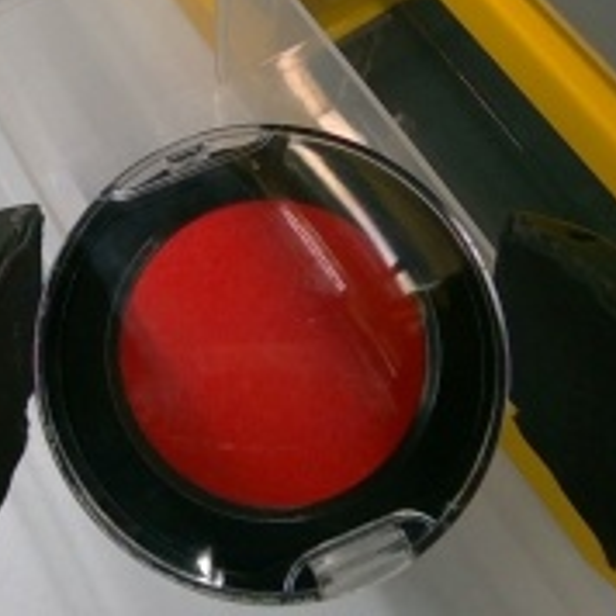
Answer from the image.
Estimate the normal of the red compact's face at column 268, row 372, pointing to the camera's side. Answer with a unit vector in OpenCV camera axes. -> x=0.13, y=-0.14, z=-0.98
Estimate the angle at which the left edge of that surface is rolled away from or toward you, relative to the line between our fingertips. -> 1° away.
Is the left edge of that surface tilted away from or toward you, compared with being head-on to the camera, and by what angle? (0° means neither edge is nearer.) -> 5° toward.
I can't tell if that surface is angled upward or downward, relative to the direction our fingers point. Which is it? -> Up.
